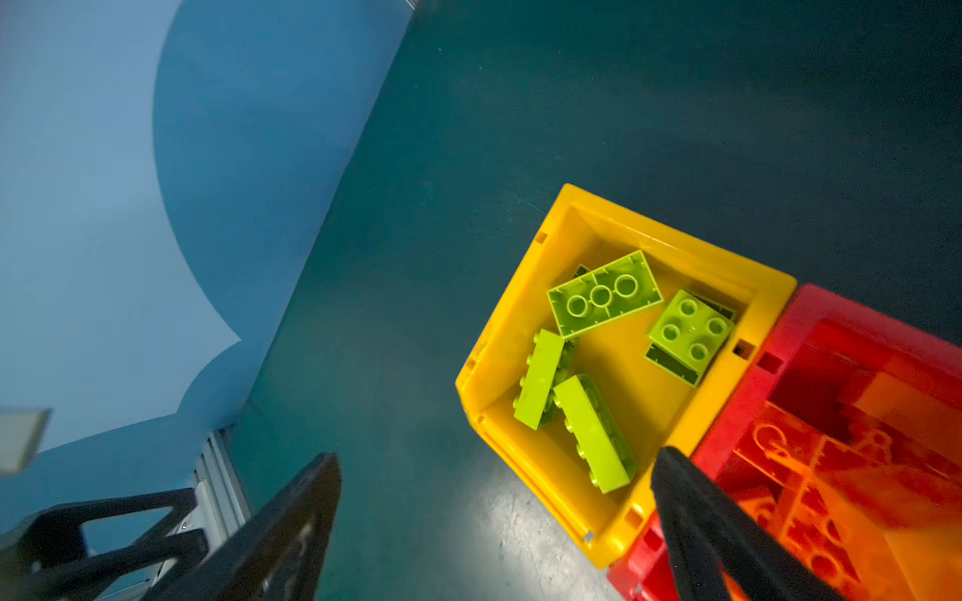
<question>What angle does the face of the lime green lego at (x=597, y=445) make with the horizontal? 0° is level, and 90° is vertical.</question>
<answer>1°</answer>
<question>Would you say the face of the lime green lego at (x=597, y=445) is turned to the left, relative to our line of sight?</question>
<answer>Yes</answer>
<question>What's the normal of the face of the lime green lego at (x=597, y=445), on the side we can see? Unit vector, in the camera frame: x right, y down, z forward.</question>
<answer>(-0.54, -0.16, -0.83)</answer>
